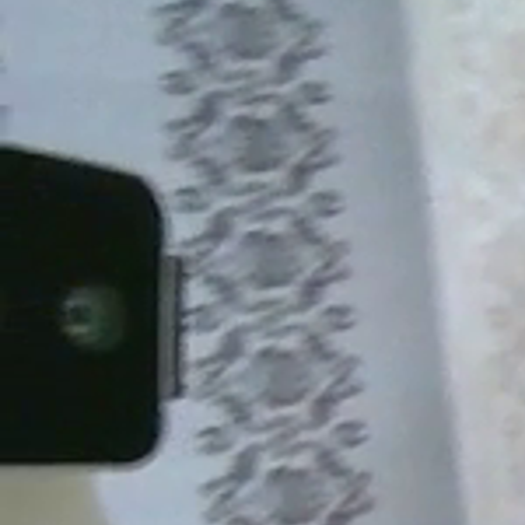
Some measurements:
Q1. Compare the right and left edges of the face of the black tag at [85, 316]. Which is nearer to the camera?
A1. the left edge

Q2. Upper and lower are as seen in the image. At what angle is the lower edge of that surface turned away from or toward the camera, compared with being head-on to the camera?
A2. 2° toward the camera

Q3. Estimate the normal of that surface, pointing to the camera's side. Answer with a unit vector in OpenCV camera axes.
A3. [0.78, -0.04, -0.63]

